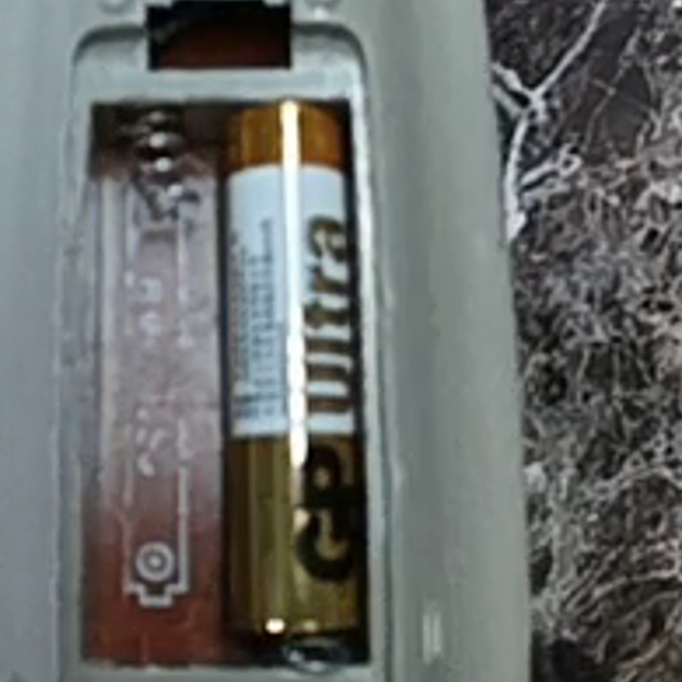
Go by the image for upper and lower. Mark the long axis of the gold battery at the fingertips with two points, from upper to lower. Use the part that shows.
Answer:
column 288, row 102 and column 292, row 661
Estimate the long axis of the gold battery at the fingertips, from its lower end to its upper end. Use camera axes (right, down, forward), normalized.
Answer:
x=-0.02, y=-0.99, z=0.16
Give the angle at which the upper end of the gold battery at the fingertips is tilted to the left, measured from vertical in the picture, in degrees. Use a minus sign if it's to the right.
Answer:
0
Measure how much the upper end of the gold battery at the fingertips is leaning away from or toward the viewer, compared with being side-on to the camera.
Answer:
8° away from the viewer.
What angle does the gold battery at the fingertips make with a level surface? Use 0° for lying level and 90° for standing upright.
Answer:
14°.
